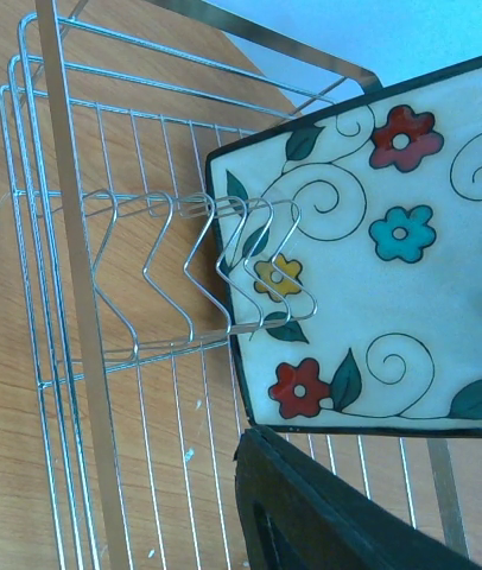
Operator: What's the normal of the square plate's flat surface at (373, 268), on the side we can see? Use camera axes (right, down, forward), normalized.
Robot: [-0.35, 0.04, -0.94]
